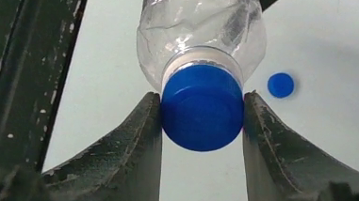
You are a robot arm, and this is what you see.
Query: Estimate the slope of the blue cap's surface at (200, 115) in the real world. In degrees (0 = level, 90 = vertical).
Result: 33°
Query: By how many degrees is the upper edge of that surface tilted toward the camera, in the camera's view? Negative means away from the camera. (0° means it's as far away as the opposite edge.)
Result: 27
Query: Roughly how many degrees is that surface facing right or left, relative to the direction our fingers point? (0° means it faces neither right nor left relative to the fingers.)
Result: 4° right
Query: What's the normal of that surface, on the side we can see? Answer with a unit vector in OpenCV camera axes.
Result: (-0.01, 0.43, -0.90)
